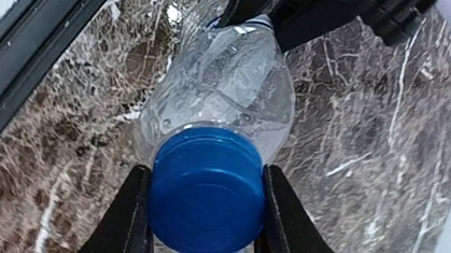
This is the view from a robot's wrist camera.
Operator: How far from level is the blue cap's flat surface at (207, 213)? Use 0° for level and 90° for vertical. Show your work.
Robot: Normal (right, down, forward): (0.02, 0.33, -0.94)
Up: (0.50, 0.10, -0.86)
Result: 31°.
